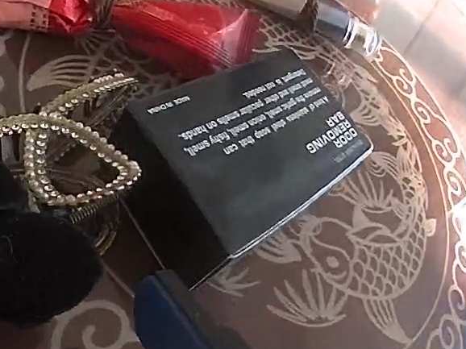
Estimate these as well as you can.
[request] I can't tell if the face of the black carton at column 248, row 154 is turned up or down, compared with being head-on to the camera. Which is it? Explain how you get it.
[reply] Normal (right, down, forward): x=0.51, y=-0.53, z=-0.68
Result: Up
